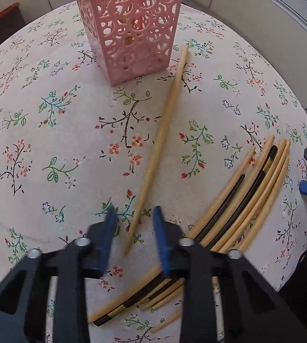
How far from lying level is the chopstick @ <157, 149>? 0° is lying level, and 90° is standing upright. 0°
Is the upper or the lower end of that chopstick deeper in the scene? upper
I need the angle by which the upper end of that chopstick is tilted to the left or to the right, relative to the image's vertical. 17° right
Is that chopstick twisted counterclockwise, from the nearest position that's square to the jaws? no
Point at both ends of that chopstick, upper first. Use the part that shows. <186, 44> and <123, 254>
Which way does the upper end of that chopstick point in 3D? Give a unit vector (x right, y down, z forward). x=0.29, y=-0.93, z=0.21
